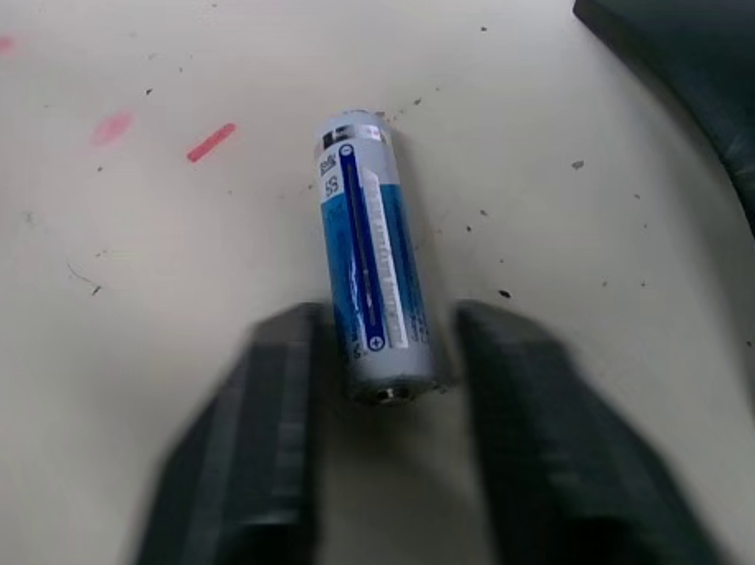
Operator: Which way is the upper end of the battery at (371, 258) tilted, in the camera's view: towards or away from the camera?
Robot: away
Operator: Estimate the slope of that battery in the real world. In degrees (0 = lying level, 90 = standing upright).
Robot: 1°
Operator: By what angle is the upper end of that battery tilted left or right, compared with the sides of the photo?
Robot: left by 7°
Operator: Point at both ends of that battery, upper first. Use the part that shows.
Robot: (352, 111) and (389, 404)
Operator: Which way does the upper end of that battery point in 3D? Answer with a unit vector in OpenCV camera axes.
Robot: (-0.11, -0.89, 0.44)
